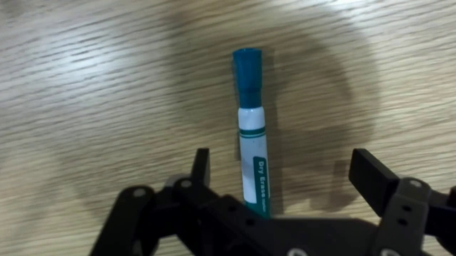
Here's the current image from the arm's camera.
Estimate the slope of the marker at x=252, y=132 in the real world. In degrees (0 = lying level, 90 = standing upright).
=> 2 deg
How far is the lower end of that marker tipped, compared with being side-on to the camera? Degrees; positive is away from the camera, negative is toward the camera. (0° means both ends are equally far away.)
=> 19
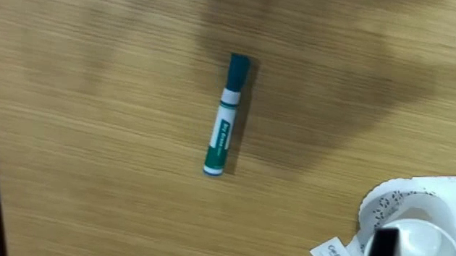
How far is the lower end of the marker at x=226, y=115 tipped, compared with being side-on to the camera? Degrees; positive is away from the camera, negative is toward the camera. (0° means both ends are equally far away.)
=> 21
